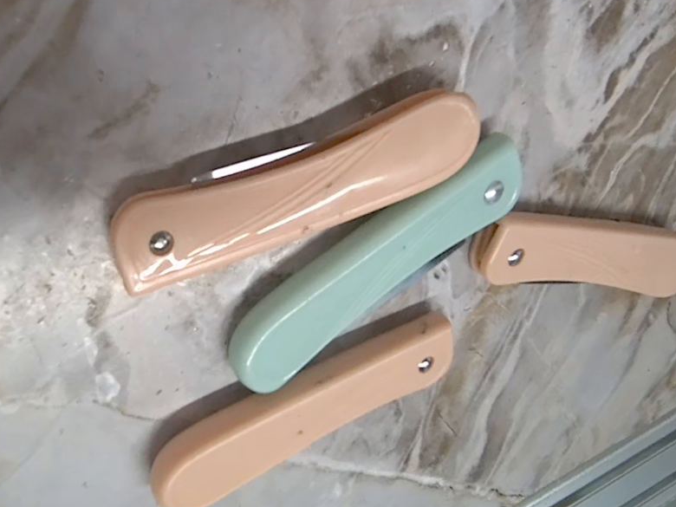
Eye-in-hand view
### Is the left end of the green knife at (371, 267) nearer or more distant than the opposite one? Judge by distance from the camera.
Nearer.

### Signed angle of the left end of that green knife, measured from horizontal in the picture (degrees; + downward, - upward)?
36

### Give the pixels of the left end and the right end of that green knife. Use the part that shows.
(232, 367) and (523, 157)

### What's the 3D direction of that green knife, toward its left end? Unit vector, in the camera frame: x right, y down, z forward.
x=-0.80, y=0.55, z=-0.24

